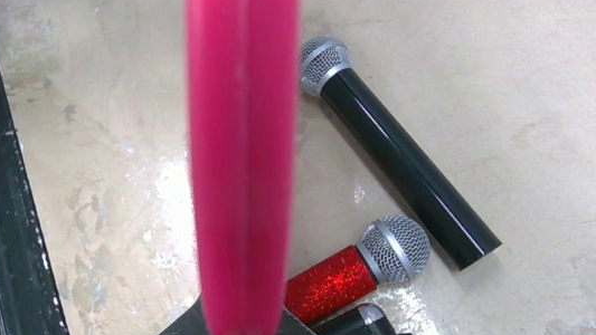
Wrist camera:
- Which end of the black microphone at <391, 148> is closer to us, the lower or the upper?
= Lower
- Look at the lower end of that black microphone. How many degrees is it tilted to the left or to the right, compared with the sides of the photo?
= Right by 39°
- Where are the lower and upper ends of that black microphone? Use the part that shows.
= <479, 258> and <305, 42>
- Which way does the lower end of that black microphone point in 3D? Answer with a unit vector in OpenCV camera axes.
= [0.54, 0.76, -0.36]
